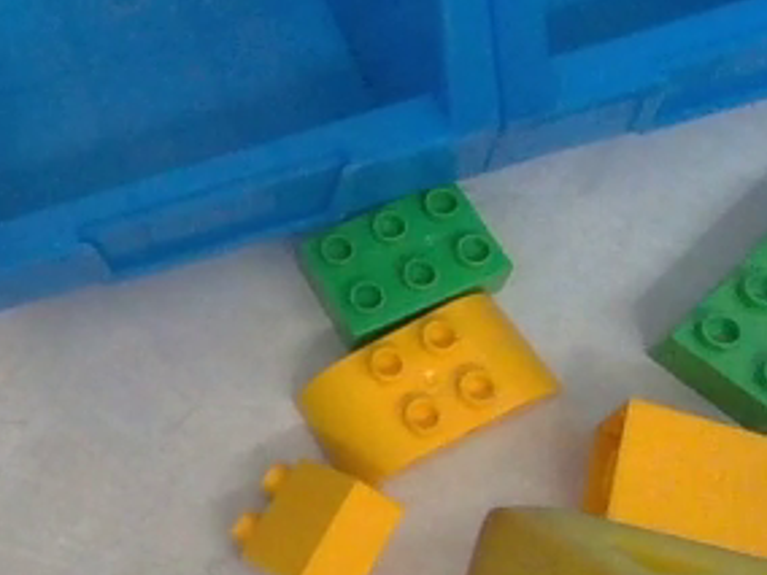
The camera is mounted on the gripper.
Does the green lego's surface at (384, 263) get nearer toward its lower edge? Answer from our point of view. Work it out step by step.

Normal (right, down, forward): (0.07, -0.32, -0.94)
Result: yes

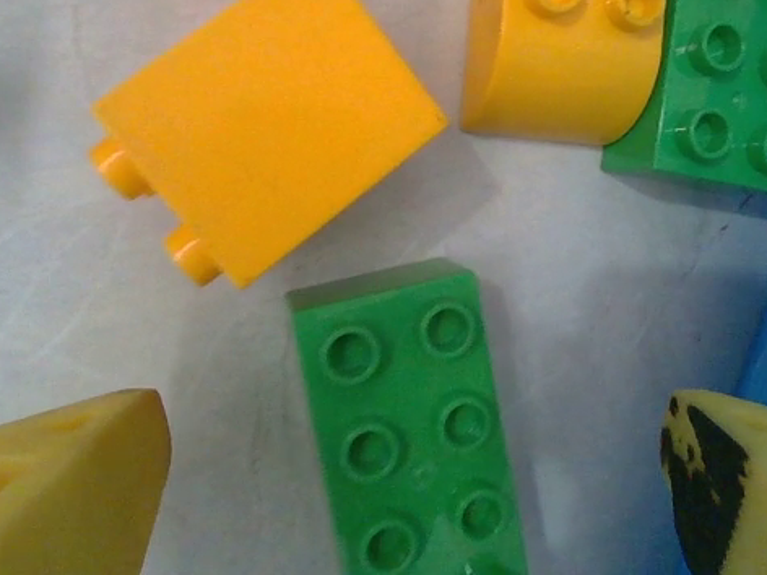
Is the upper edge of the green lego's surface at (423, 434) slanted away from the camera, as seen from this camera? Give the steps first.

Normal (right, down, forward): (0.24, 0.14, -0.96)
Result: no

